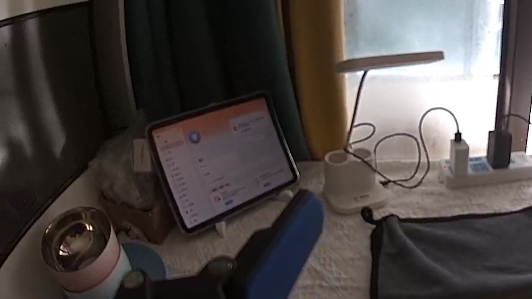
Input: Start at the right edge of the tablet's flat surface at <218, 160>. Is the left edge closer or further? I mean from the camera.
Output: closer
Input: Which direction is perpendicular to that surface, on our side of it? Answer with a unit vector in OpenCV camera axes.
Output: x=0.40, y=-0.16, z=-0.90
